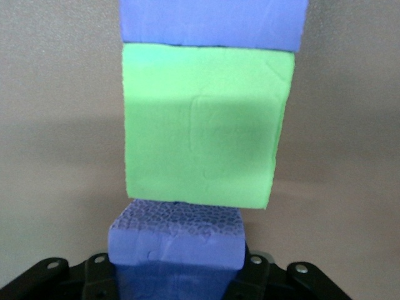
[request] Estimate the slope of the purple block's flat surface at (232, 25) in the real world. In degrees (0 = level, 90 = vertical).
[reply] 3 degrees.
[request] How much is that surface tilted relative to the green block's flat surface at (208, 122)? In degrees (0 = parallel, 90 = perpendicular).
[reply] 4 degrees.
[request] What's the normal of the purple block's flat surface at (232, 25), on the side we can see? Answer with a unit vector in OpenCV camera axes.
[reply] x=-0.11, y=0.35, z=-0.93
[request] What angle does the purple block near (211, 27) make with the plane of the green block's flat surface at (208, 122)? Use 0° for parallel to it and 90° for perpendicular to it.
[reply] 1 degree.
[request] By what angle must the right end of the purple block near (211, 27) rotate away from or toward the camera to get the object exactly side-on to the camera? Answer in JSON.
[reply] {"turn": "away", "degrees": 4}
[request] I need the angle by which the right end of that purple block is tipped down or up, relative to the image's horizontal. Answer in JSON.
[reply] {"direction": "down", "degrees": 1}
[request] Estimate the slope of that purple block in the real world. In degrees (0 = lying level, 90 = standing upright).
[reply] 0 degrees.
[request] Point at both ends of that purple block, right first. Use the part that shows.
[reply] (303, 28) and (120, 26)
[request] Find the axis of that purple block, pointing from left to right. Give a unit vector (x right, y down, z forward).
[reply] x=0.99, y=0.06, z=-0.09
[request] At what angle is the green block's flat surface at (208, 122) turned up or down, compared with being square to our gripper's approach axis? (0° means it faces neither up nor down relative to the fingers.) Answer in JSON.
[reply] {"direction": "down", "degrees": 12}
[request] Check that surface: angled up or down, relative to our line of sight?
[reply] Down.
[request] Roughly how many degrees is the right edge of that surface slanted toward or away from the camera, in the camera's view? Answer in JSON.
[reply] {"direction": "toward", "degrees": 2}
